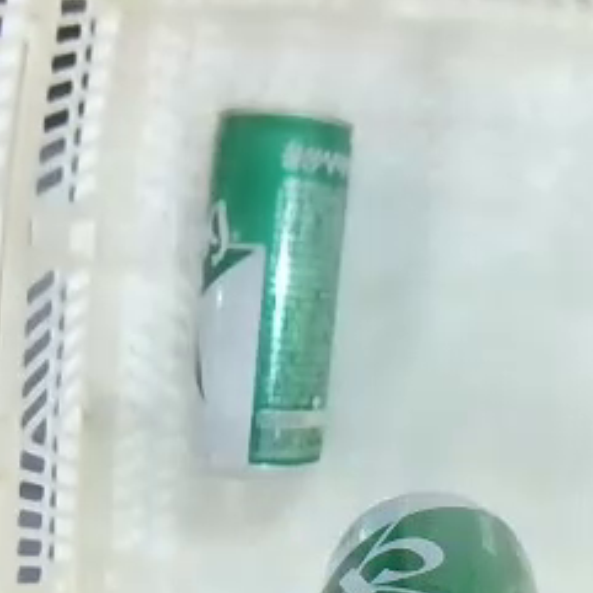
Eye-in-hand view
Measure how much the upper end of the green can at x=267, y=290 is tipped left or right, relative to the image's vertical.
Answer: 2° right
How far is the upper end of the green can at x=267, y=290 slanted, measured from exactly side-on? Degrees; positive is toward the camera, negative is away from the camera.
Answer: 1
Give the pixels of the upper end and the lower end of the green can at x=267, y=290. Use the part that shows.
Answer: x=276, y=112 and x=261, y=467
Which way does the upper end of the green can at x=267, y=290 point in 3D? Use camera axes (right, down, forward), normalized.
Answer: [0.04, -1.00, -0.03]
